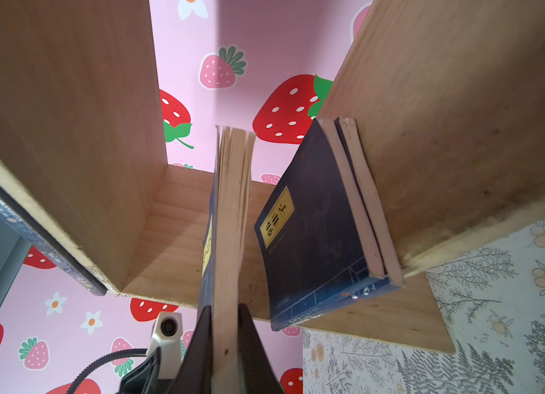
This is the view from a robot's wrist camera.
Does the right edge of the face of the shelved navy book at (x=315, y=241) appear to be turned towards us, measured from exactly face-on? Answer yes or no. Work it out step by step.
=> Normal (right, down, forward): (-0.94, -0.09, -0.33)
Result: yes
